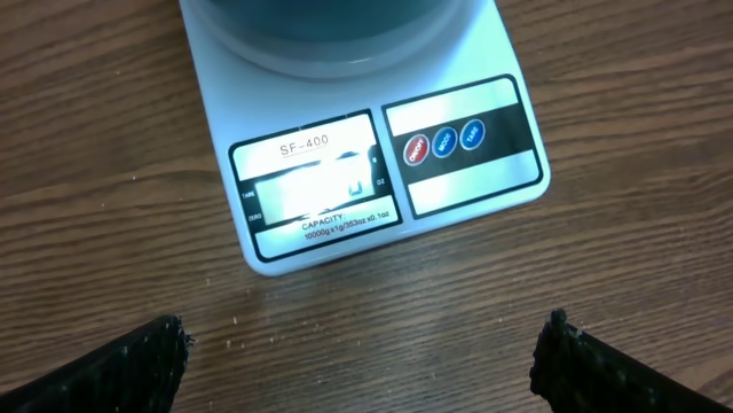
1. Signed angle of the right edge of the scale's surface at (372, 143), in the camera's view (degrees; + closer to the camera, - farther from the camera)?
-5
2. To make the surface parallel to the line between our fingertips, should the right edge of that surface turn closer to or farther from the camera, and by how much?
Turn it 4 deg closer to the camera
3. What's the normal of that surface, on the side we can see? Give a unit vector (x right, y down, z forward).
x=0.07, y=-0.06, z=-1.00
